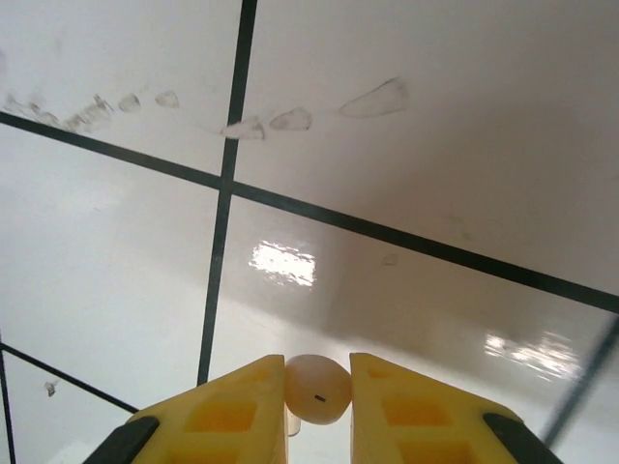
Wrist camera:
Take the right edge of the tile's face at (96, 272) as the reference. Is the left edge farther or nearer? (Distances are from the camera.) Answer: farther
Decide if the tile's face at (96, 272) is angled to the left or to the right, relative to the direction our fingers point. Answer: to the left
